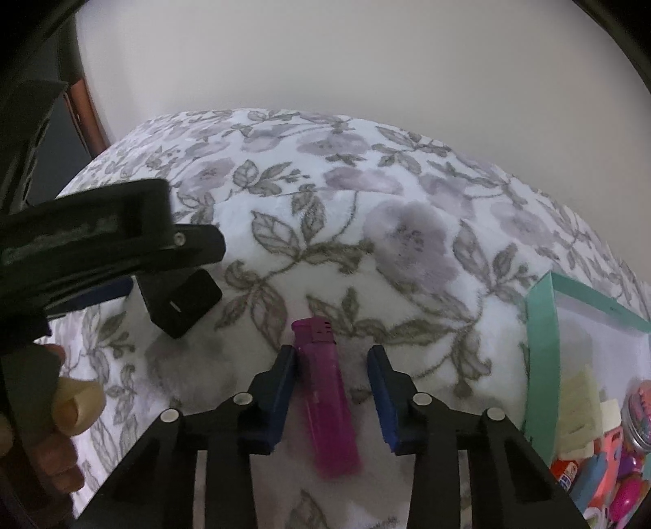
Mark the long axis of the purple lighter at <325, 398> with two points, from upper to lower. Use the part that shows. <308, 317> and <343, 476>
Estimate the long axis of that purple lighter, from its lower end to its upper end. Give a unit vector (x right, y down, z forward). [-0.20, -0.85, 0.49]
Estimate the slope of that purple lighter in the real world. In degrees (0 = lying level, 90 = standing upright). 6 degrees
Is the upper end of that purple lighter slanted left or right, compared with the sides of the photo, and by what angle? left by 12 degrees
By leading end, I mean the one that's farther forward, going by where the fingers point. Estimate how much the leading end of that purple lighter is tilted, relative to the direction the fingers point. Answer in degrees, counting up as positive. 50
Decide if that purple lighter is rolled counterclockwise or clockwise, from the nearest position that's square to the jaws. counterclockwise
